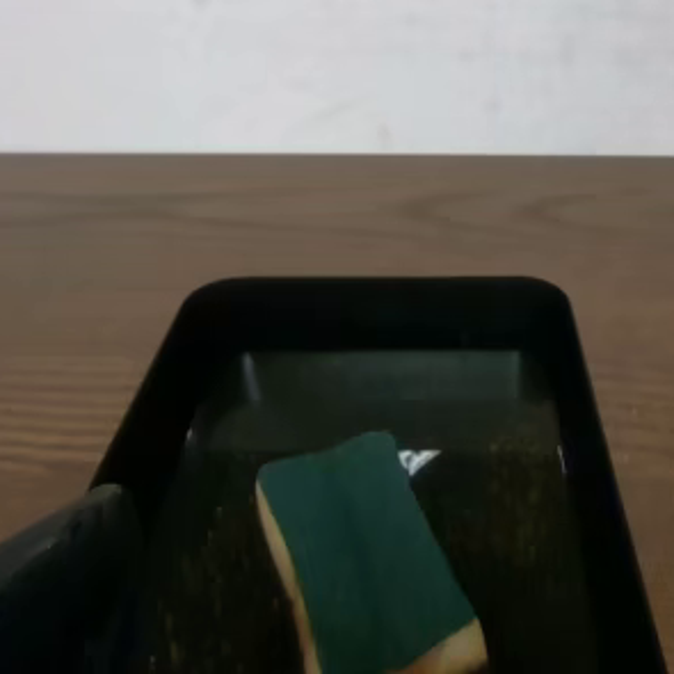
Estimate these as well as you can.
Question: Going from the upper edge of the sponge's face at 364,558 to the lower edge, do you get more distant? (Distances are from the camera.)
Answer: No.

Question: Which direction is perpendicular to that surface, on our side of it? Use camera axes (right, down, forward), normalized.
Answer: (-0.07, -0.77, -0.63)

